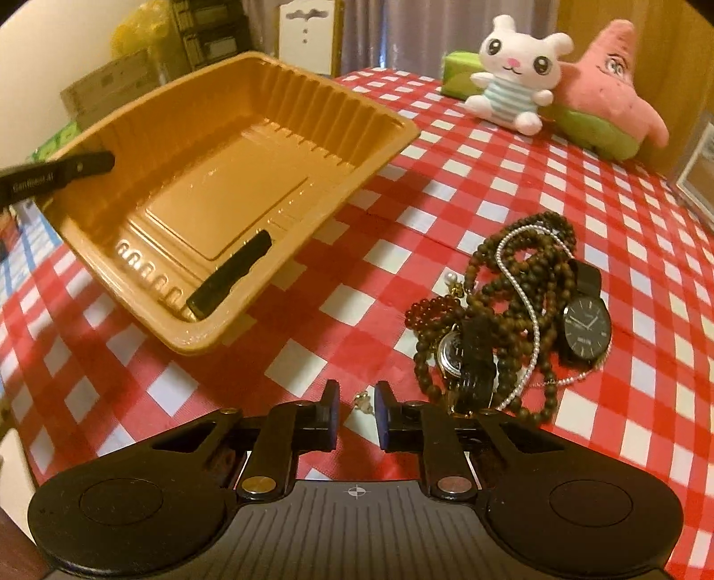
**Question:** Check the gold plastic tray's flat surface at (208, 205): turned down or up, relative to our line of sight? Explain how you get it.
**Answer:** Normal (right, down, forward): x=0.23, y=-0.49, z=-0.84
Result: up

